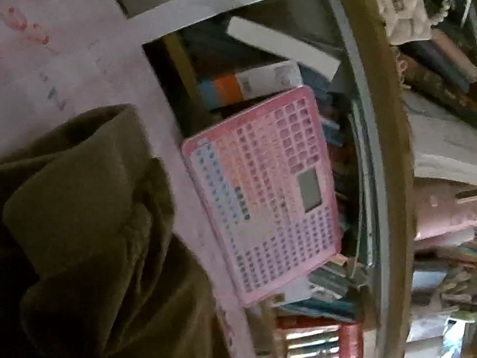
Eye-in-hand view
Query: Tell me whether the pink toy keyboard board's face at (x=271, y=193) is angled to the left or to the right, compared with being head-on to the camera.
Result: To the right.
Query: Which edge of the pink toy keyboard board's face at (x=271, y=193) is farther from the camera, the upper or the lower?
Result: The lower edge.
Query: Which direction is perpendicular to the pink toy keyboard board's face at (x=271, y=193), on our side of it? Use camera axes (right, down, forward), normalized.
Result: (0.45, 0.33, -0.83)
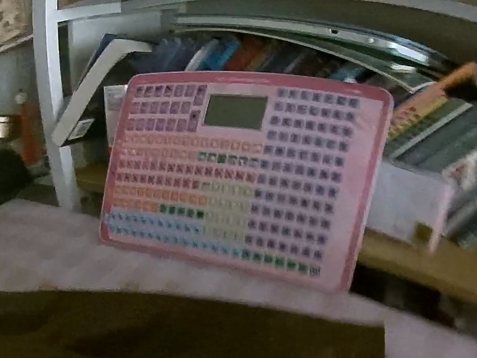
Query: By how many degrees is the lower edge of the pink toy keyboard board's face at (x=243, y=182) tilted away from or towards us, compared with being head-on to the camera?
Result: Towards us by 7°.
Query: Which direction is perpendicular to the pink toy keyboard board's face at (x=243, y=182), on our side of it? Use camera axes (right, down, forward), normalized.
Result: (-0.39, -0.12, -0.91)
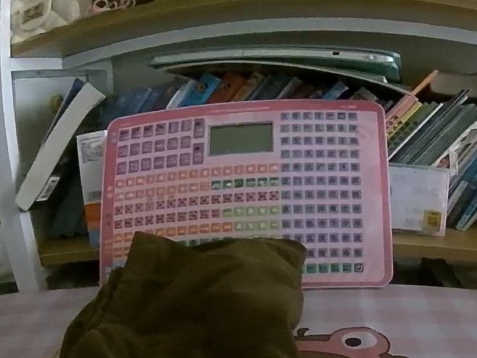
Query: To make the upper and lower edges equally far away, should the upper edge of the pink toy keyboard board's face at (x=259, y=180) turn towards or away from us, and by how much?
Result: Turn it towards us by 18°.
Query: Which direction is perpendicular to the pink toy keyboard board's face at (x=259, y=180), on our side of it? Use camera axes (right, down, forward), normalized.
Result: (-0.12, -0.30, -0.95)
